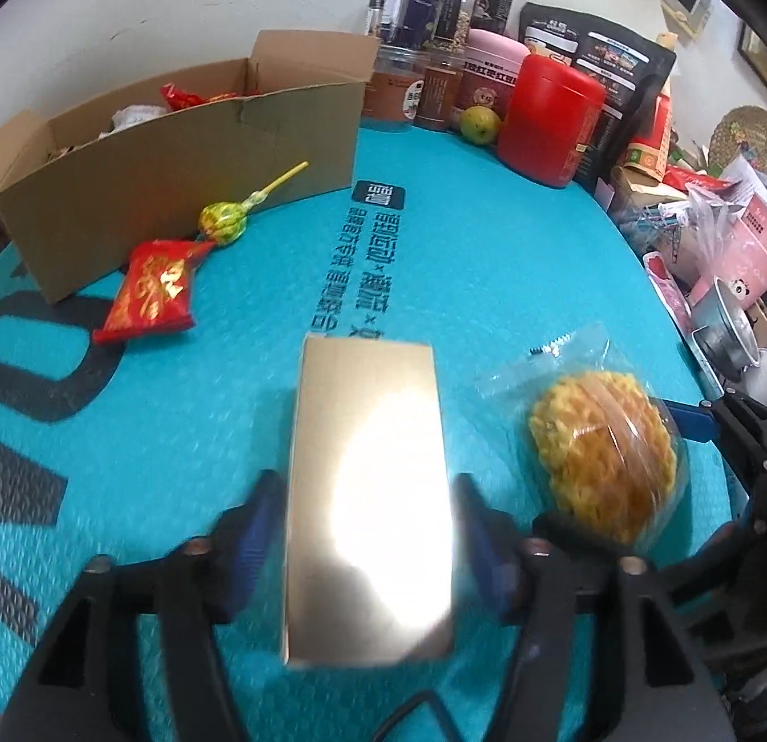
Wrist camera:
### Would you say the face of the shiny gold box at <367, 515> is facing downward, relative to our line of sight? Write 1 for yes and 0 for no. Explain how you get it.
Normal (right, down, forward): (0.16, -0.52, -0.84)
Result: 0

